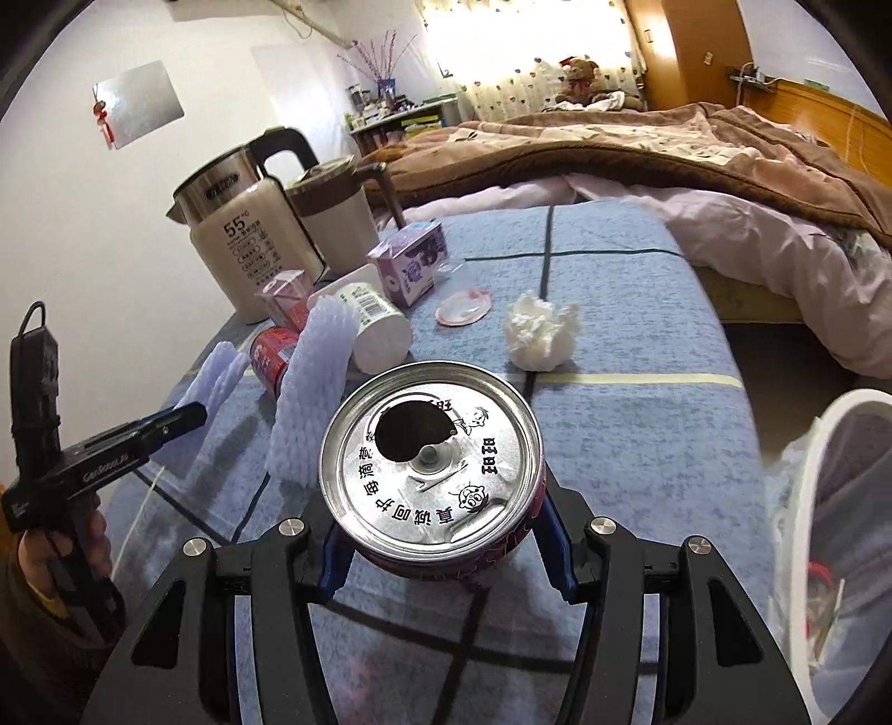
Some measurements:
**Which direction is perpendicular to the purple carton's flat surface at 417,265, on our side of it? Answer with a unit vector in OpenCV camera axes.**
[0.78, 0.27, -0.56]

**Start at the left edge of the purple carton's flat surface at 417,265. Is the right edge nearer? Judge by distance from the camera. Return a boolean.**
False

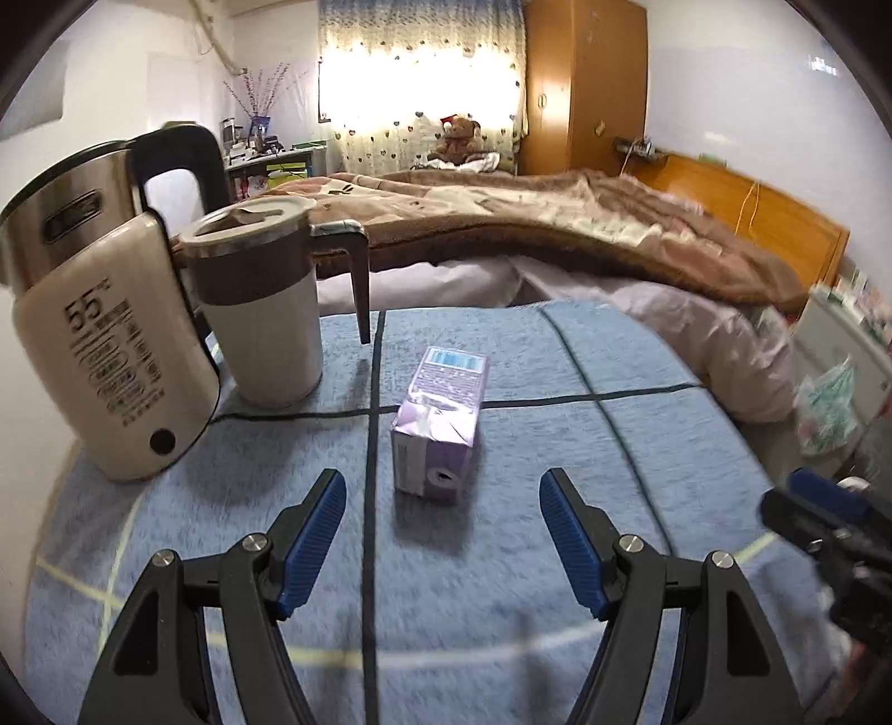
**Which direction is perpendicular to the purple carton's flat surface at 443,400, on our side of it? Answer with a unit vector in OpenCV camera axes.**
[0.09, -0.79, -0.61]

